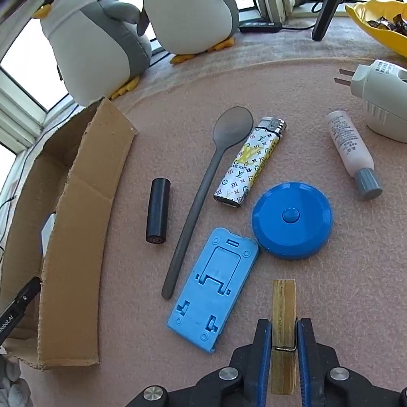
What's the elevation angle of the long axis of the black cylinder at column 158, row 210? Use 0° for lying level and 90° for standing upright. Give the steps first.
Ends: upper column 162, row 177; lower column 154, row 244
Axis, lower to upper (right, down, forward): x=0.02, y=-0.87, z=0.49
Up: x=-0.44, y=-0.45, z=-0.77
Result: 0 degrees

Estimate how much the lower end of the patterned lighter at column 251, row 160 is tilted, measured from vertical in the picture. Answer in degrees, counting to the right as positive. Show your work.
Ends: lower column 225, row 205; upper column 278, row 117
Result: -31

